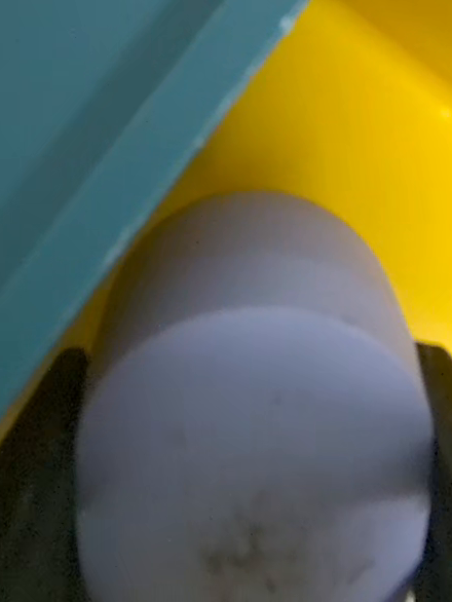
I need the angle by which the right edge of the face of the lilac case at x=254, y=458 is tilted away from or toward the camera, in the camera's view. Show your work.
Normal (right, down, forward): (0.01, 0.40, -0.92)
Result: 3 deg away from the camera
